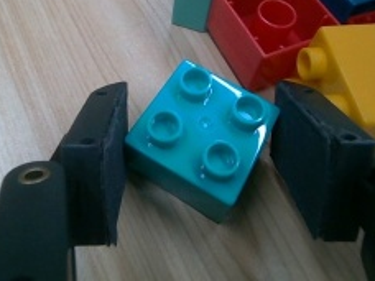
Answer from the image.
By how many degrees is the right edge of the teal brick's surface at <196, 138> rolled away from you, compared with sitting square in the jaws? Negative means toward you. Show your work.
Normal (right, down, forward): x=0.05, y=-0.39, z=-0.92
Line between the fingertips: x=1.00, y=0.00, z=0.05
Result: 0
